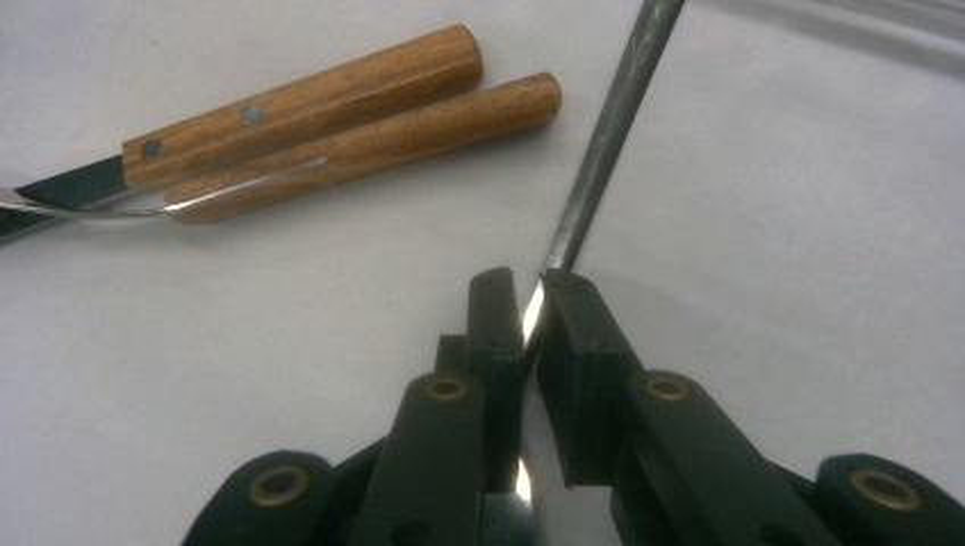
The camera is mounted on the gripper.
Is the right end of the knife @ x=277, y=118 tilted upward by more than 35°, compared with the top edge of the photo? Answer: nope
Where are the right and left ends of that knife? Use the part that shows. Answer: x=478, y=50 and x=26, y=203
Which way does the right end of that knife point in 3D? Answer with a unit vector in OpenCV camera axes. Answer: x=0.95, y=-0.31, z=-0.02
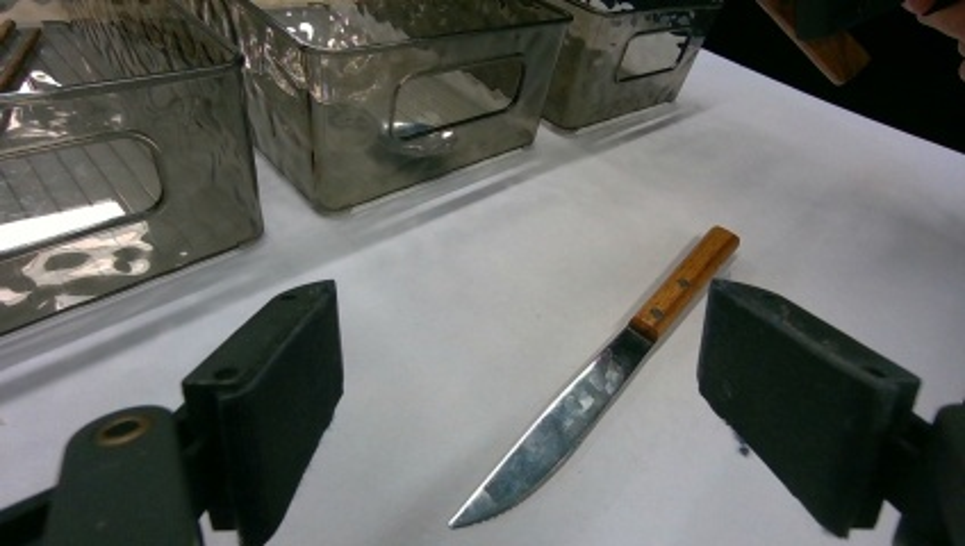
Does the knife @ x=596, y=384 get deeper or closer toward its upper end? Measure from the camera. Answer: deeper
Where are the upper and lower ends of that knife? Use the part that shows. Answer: x=729, y=232 and x=461, y=537
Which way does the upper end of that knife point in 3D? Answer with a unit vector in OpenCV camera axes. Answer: x=0.67, y=-0.49, z=0.55
